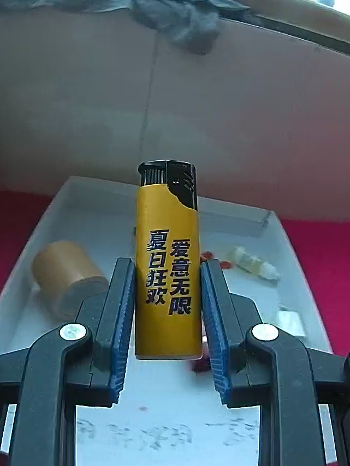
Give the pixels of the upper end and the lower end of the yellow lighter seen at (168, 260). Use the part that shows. (164, 160) and (172, 360)
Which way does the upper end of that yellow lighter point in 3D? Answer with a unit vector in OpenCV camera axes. x=-0.05, y=-0.92, z=0.38
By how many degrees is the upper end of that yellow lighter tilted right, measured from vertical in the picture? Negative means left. -2
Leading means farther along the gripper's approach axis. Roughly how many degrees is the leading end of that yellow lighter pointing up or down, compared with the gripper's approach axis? 45 deg up.
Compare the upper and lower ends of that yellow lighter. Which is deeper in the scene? Upper.
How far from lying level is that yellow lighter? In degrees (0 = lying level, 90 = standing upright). 29 deg.
